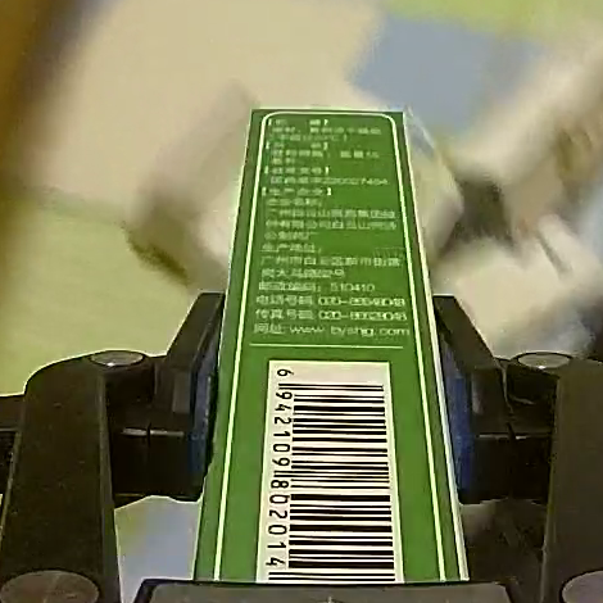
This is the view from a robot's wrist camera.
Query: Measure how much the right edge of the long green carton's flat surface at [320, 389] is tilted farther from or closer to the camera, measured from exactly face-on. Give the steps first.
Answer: Normal (right, down, forward): (-0.02, -0.73, -0.68)
Result: closer by 1°
